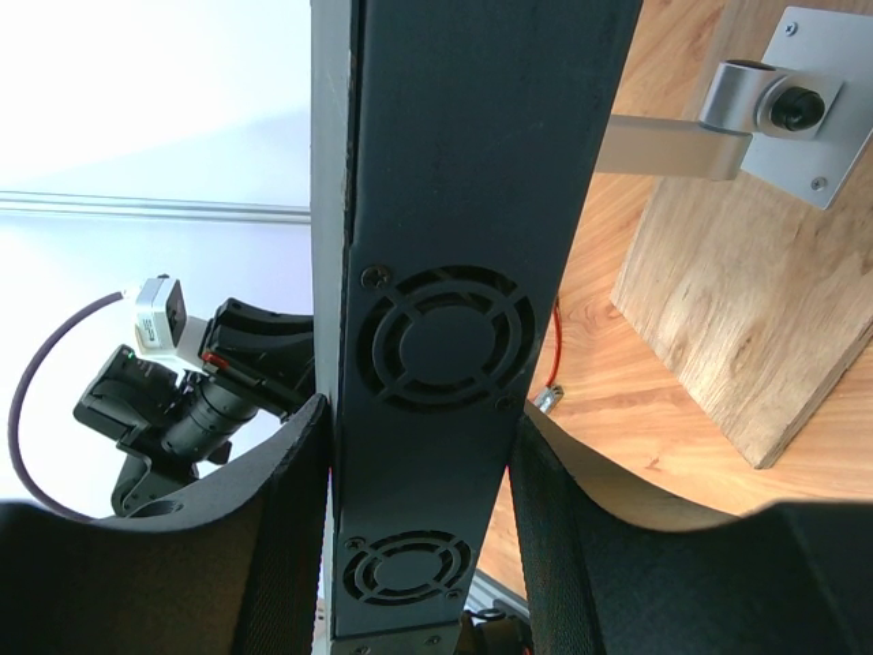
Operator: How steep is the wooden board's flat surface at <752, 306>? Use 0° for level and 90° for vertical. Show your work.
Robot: Normal (right, down, forward): (-0.96, 0.02, -0.27)
Up: (-0.97, 0.03, -0.22)
Result: 3°
